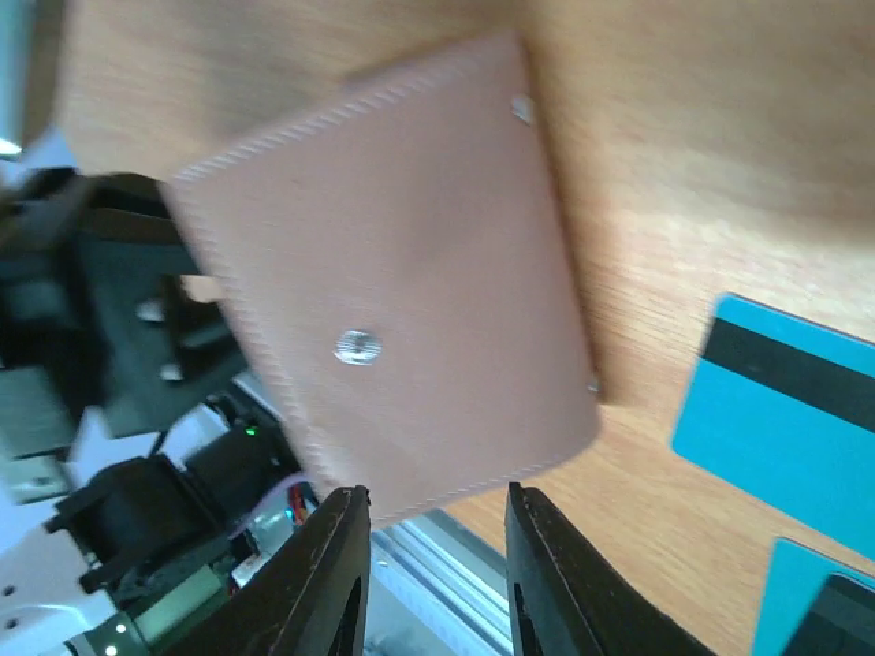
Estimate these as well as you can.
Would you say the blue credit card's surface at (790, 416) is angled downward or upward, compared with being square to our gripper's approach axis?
down
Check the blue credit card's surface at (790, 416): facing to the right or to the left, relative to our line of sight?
left
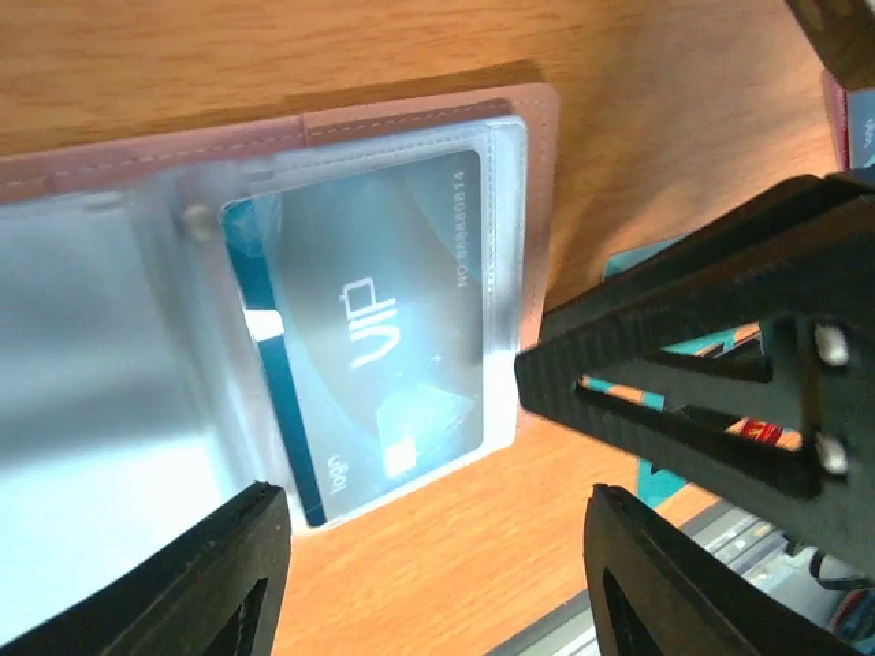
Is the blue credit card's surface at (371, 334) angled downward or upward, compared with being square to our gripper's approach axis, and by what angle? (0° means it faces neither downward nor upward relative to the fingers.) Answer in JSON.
{"direction": "down", "degrees": 1}
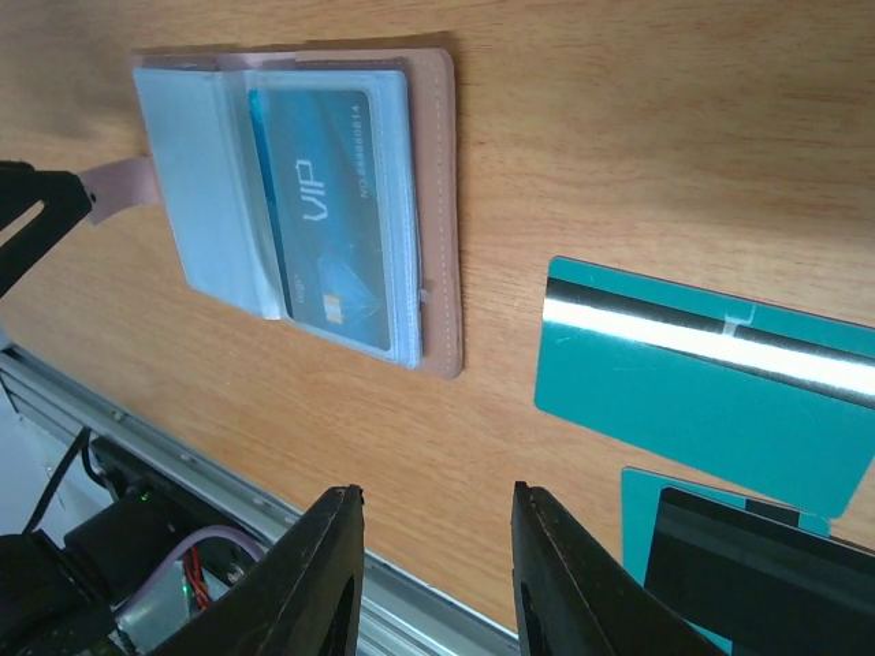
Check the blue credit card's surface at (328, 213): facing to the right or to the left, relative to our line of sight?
left
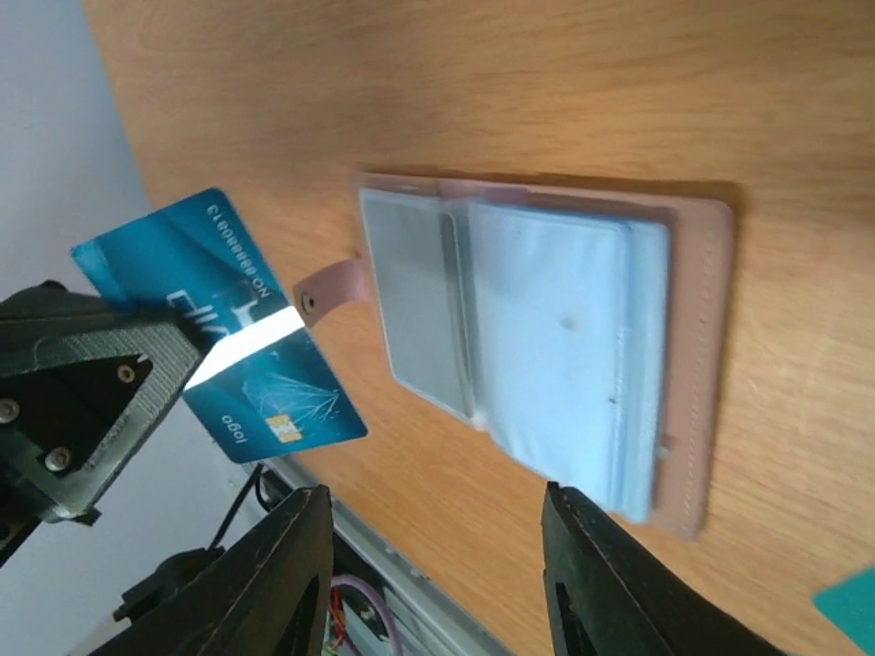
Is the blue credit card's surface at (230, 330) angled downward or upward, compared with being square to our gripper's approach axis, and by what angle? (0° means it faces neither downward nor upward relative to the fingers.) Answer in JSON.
{"direction": "down", "degrees": 3}
